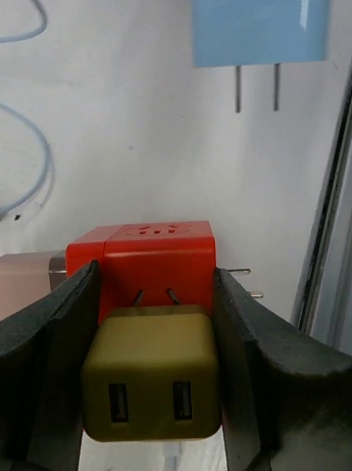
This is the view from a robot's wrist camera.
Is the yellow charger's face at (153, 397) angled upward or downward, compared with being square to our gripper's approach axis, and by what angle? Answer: upward by 42°
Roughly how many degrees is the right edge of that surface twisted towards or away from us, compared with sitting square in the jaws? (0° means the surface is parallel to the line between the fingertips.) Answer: 0°
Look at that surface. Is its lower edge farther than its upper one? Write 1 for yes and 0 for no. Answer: 1
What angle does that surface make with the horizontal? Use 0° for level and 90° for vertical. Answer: 29°
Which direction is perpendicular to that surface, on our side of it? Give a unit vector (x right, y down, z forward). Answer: (-0.01, 0.17, -0.99)
